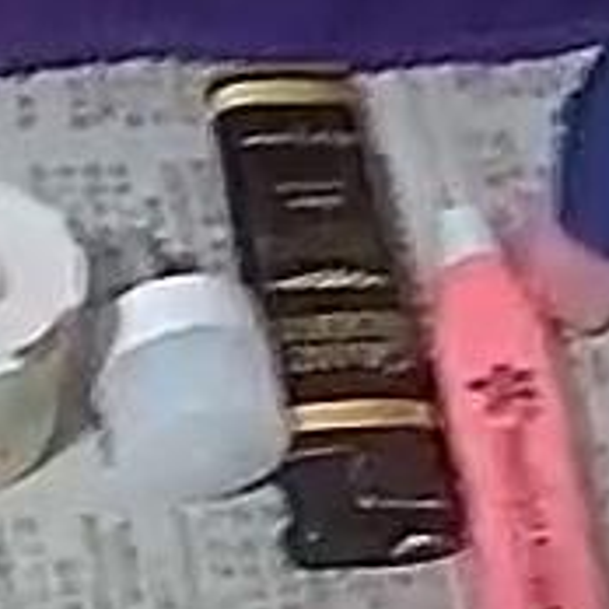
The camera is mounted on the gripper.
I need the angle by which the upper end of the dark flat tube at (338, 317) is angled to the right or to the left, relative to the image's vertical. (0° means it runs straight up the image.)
left by 14°
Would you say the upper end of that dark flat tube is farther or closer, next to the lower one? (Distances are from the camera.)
farther
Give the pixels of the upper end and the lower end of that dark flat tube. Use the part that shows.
(273, 63) and (398, 571)
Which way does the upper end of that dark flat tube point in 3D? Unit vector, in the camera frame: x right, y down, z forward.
(-0.20, -0.81, 0.55)
